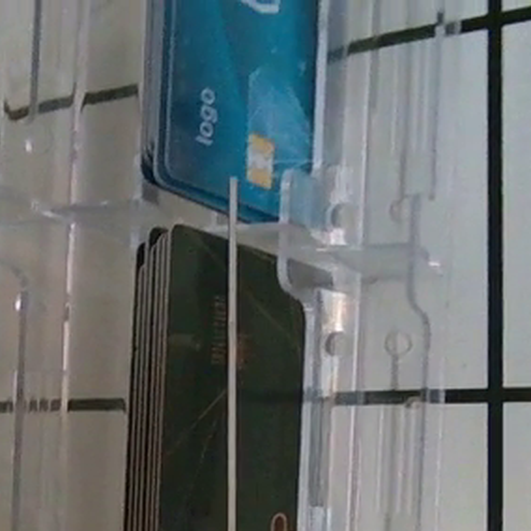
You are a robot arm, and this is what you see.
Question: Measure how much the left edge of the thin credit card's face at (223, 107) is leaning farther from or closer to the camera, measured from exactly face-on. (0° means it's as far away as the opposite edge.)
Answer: Closer by 43°

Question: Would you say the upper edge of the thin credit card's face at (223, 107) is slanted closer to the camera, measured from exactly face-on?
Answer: No

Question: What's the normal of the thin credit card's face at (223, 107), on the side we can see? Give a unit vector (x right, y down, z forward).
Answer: [0.70, -0.14, -0.70]

